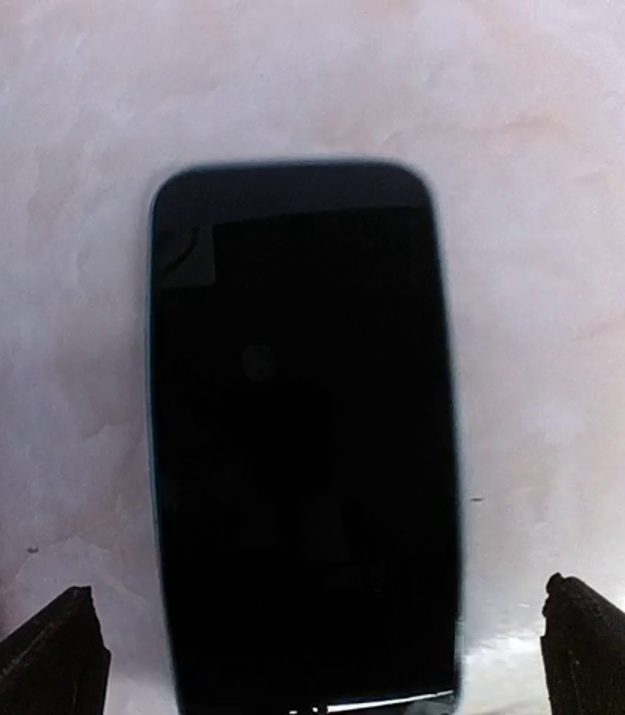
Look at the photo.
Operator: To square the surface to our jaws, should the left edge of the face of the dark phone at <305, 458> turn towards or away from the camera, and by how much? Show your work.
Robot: Normal (right, down, forward): (0.01, -0.10, -0.99)
Line between the fingertips: (1.00, -0.02, -0.01)
Result: turn it away from the camera by 2°
